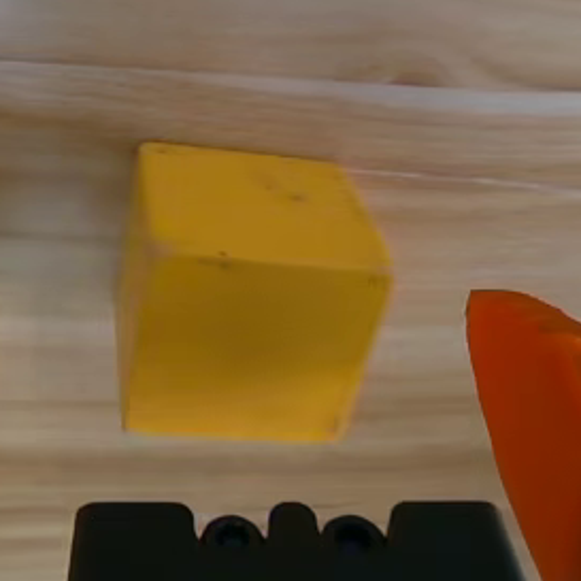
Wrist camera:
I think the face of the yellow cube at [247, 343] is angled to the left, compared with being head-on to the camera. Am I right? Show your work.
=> Normal (right, down, forward): [0.16, 0.56, -0.82]
Result: nope
